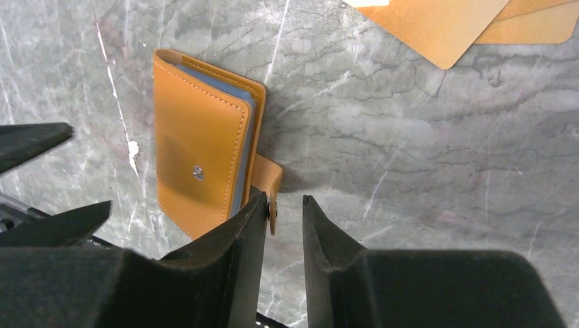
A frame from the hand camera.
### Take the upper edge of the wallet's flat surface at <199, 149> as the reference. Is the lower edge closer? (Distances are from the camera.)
nope

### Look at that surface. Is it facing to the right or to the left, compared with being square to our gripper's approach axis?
left

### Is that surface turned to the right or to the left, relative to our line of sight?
left

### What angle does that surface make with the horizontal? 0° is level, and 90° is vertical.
7 degrees

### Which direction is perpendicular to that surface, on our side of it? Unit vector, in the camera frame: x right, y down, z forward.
(-0.56, 0.32, -0.76)

